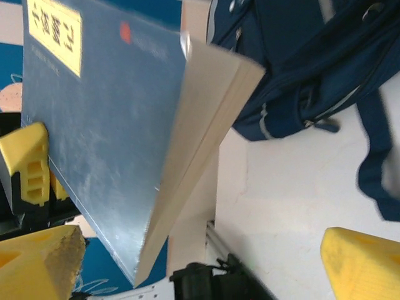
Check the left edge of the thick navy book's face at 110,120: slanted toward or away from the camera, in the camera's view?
away
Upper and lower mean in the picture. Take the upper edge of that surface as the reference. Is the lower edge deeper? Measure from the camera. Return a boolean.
true
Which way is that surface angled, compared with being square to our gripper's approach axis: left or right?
left
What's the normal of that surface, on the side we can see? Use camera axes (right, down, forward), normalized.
x=-0.66, y=0.16, z=-0.73
